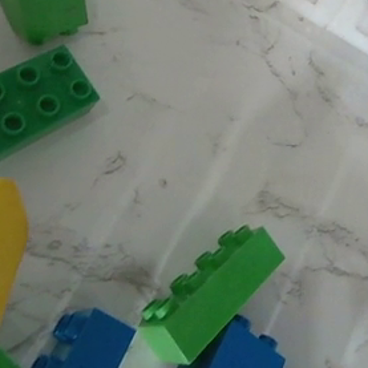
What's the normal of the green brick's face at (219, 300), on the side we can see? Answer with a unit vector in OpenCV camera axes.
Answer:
x=0.39, y=-0.21, z=-0.90
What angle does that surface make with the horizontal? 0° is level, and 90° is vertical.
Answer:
1°
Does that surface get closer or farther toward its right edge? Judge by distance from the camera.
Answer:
farther
